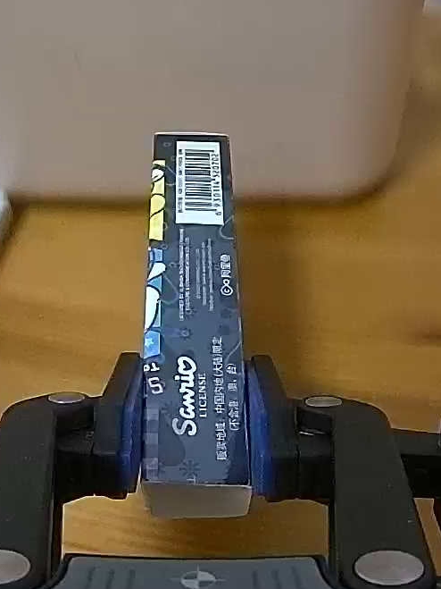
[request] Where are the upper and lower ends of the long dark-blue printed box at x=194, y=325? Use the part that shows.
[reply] x=189, y=132 and x=200, y=517
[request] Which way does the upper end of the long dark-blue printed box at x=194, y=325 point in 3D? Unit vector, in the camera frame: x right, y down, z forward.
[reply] (-0.05, -0.78, 0.63)
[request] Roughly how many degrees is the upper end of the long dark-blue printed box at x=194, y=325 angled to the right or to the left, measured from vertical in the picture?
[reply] To the left by 2°
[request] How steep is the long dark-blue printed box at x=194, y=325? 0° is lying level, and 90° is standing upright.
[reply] 3°
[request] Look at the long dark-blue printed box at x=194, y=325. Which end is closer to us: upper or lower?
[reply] The lower end
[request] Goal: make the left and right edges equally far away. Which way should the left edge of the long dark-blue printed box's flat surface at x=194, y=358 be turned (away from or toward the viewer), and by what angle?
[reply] Turn it away from the viewer by 1°
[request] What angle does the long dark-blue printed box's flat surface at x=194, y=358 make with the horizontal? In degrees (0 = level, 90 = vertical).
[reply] 5°
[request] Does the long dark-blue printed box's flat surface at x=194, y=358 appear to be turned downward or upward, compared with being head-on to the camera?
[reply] Upward
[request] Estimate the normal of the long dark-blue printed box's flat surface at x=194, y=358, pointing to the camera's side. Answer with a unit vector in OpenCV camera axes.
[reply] (0.04, -0.63, -0.78)
